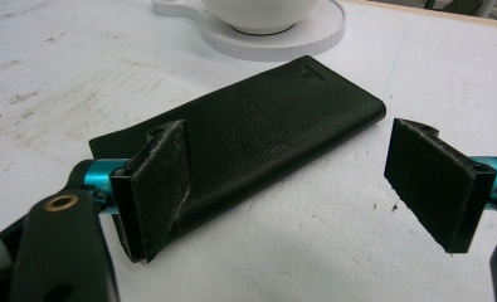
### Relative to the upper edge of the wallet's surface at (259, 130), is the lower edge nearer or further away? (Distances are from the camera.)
Nearer.

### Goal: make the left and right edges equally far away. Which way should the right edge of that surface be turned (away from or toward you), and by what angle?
Turn it 3 degrees away from me.

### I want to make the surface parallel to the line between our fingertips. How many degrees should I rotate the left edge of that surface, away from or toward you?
Turn it 2 degrees toward me.

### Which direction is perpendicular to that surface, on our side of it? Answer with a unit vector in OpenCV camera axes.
[-0.07, -0.66, -0.75]

